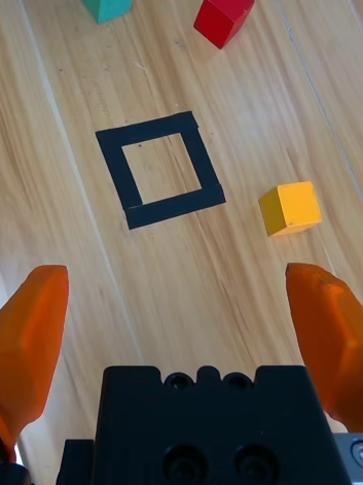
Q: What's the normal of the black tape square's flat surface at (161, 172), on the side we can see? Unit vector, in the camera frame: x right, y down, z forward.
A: (0.26, -0.23, -0.94)
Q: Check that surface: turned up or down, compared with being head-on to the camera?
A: Up
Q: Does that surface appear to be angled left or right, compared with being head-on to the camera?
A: Right
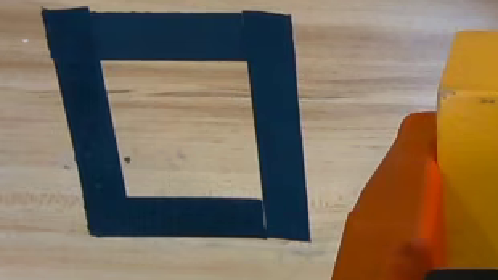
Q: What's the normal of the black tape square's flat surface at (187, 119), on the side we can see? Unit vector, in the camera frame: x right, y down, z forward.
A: (-0.39, 0.37, -0.84)
